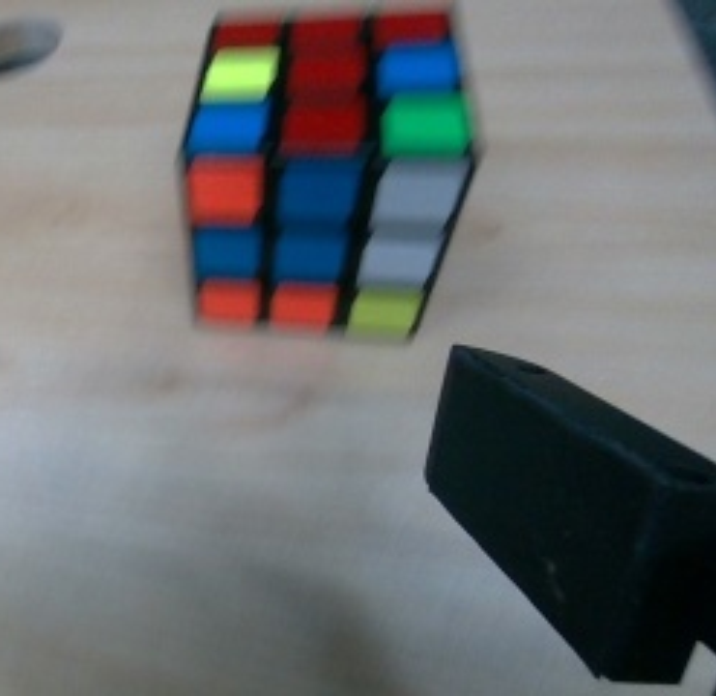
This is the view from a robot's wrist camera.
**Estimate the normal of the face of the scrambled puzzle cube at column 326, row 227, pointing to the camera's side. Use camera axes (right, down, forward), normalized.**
x=0.01, y=0.79, z=-0.61

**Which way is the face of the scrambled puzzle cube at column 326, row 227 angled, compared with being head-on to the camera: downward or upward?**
down

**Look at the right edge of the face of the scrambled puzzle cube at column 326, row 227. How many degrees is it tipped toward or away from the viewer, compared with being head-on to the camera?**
0°

